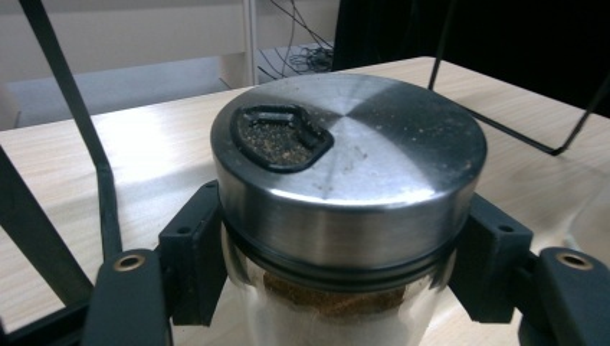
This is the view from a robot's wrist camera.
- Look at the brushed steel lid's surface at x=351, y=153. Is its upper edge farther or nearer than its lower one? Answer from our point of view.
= farther
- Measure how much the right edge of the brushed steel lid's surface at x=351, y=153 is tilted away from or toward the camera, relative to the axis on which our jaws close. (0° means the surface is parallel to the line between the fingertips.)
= 1 degree away
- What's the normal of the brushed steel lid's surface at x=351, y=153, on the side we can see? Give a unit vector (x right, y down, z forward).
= (0.01, -0.75, -0.66)
